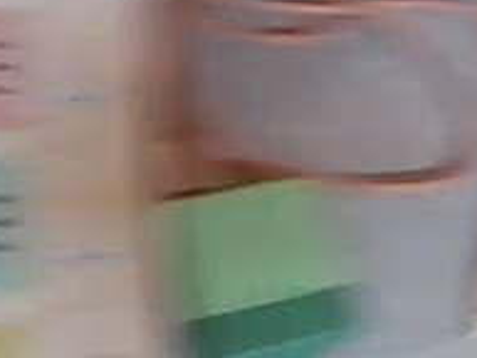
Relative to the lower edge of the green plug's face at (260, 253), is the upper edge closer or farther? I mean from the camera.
Farther.
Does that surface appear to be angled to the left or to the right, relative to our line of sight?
To the right.
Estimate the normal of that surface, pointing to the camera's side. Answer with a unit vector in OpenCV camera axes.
(0.16, -0.37, -0.92)
